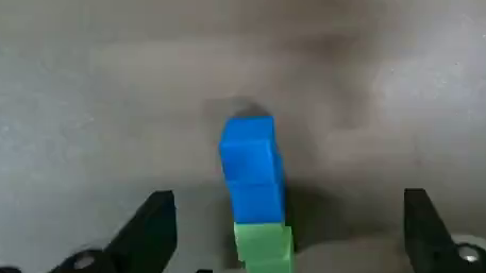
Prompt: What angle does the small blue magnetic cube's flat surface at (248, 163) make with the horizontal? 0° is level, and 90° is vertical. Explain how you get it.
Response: Normal (right, down, forward): [-0.13, 0.49, -0.86]
Up: [-0.12, 0.50, -0.86]
Result: 1 degree

